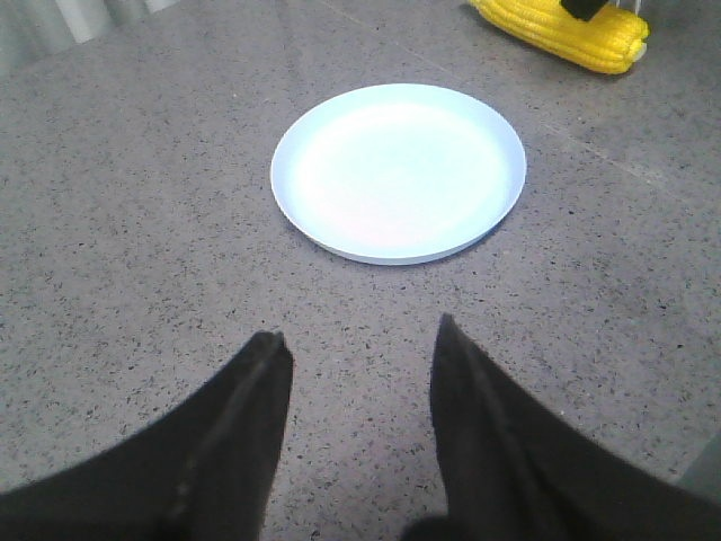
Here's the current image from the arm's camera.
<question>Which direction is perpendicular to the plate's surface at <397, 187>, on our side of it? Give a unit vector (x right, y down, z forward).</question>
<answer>x=-0.08, y=-0.60, z=-0.80</answer>
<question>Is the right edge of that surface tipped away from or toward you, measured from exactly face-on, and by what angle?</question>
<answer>toward by 3 degrees</answer>
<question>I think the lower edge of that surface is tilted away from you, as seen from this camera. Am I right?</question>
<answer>no</answer>
